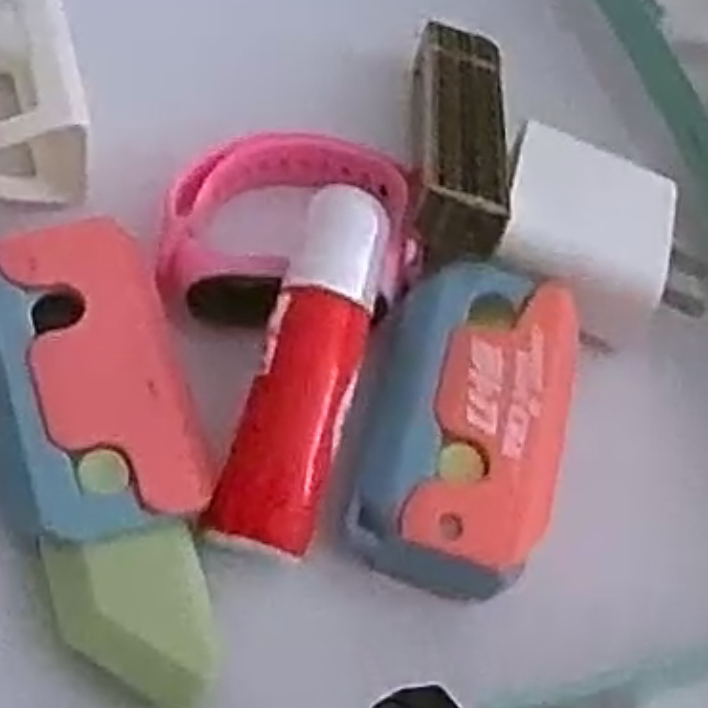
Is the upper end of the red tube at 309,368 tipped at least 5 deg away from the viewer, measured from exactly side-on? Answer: Yes
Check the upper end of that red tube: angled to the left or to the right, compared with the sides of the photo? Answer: Right
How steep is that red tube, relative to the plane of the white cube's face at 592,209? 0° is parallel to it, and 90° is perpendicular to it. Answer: 17 deg
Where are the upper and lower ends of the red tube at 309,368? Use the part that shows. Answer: 367,187 and 243,547
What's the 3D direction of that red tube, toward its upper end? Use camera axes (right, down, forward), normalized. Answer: (0.31, -0.90, 0.30)
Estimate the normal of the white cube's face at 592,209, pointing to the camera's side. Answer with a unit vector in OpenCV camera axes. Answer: (0.24, -0.52, -0.82)
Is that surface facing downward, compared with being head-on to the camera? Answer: No
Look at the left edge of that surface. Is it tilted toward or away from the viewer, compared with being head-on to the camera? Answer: Toward
